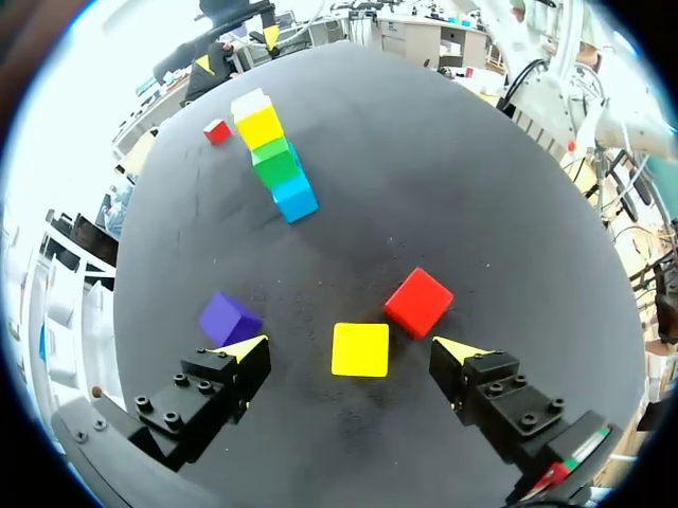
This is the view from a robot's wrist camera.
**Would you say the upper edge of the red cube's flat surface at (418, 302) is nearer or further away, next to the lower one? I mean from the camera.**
Further away.

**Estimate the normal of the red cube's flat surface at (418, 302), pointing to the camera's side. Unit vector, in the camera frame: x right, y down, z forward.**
(-0.18, -0.39, -0.91)

